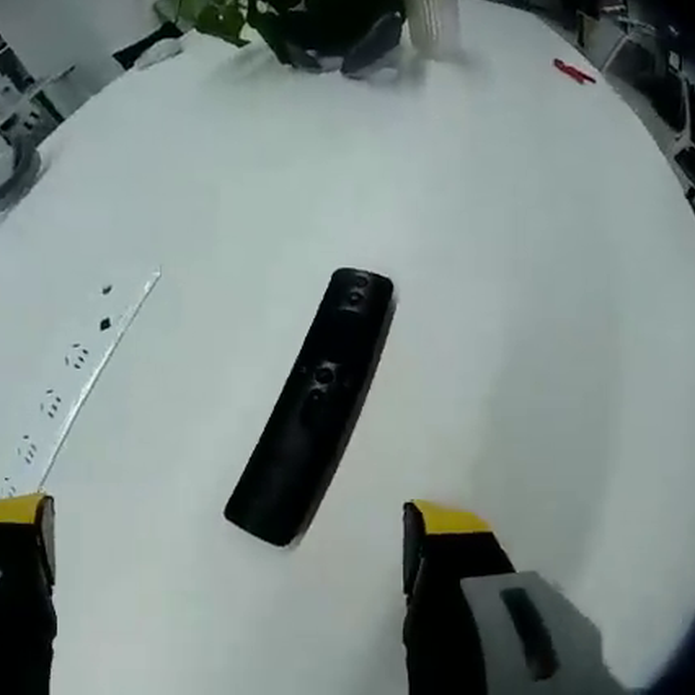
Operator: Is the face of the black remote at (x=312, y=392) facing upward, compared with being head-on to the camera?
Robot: yes
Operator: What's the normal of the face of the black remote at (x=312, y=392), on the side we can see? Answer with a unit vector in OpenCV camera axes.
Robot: (-0.07, -0.38, -0.92)
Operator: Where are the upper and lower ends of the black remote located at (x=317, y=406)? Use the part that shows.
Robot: (x=369, y=270) and (x=252, y=536)
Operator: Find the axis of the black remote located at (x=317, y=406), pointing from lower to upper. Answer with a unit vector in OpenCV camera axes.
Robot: (0.34, -0.88, 0.34)
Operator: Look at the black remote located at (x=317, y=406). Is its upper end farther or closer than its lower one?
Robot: farther
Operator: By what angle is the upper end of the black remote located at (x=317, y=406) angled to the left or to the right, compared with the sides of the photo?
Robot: to the right by 24°
